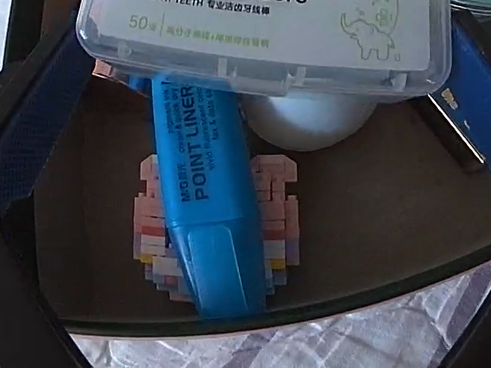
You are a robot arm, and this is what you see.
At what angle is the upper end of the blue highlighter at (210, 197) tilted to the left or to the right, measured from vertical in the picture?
Left by 12°
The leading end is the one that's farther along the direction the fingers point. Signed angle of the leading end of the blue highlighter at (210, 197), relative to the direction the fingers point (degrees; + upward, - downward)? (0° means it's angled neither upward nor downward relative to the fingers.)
32
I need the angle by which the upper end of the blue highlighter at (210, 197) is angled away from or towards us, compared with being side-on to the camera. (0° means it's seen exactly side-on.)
Away by 6°
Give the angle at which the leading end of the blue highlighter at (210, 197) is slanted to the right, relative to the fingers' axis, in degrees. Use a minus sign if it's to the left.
-15
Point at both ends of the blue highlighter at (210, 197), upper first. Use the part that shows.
(186, 72) and (239, 317)
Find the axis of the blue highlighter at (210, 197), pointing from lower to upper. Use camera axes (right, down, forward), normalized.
x=-0.21, y=-0.97, z=0.11
